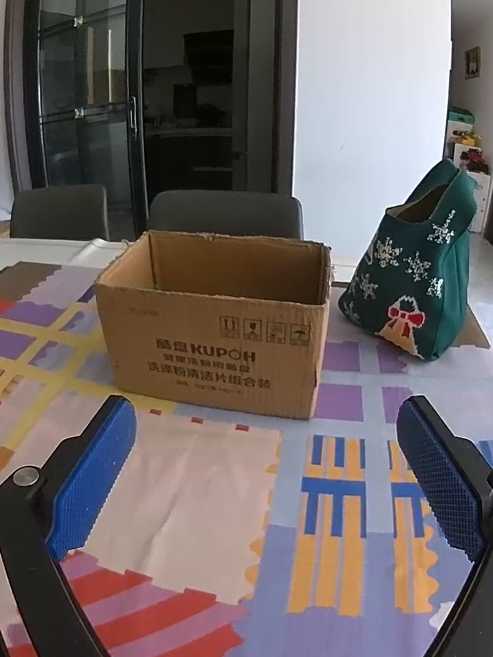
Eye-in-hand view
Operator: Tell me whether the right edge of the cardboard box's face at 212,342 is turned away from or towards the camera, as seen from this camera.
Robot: Towards.
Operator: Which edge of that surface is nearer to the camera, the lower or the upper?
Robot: Upper.
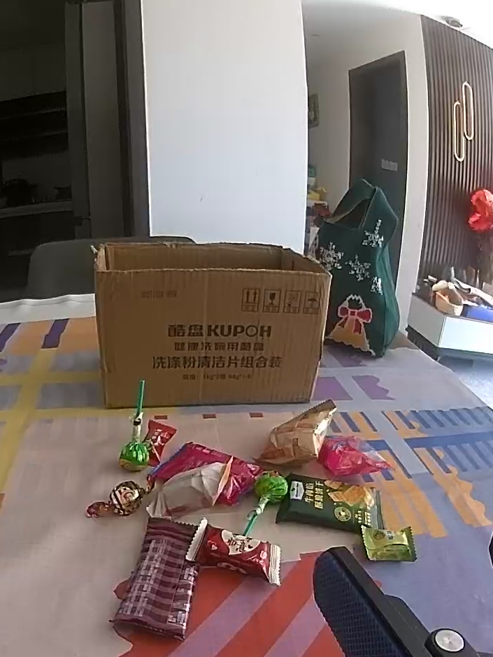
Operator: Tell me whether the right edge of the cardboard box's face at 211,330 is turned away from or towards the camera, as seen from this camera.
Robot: Away.
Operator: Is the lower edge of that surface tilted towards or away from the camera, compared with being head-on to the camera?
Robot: Away.
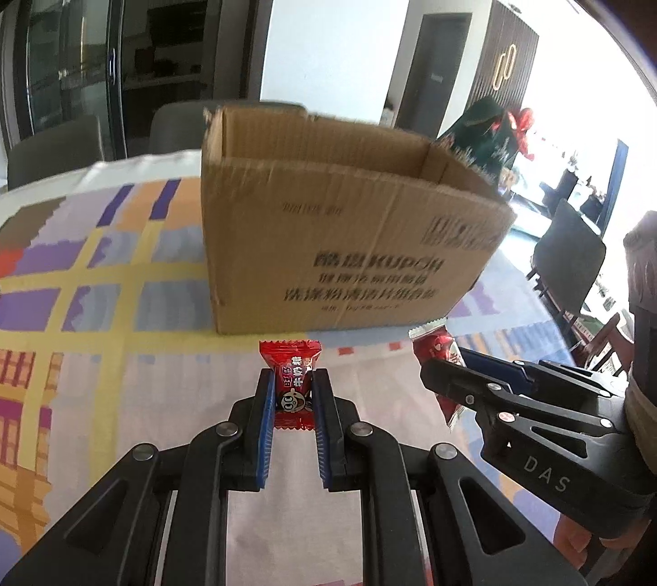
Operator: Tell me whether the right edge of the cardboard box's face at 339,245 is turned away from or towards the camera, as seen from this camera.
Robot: Away.
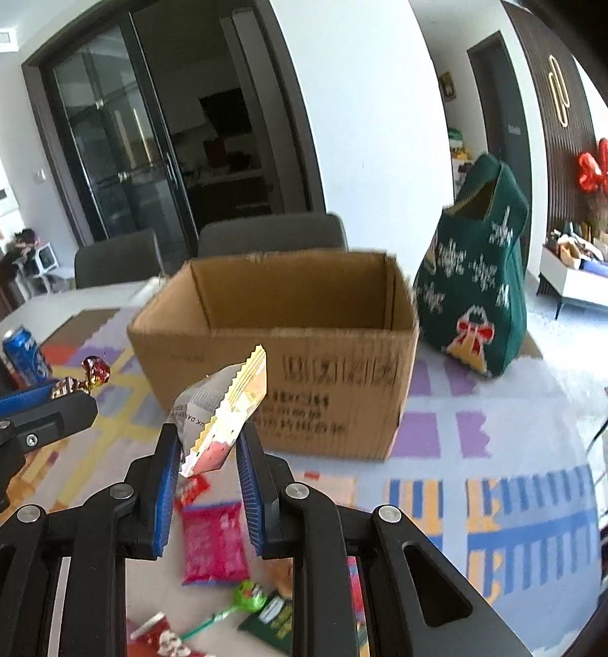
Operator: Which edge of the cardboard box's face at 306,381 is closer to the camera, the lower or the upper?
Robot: Upper.
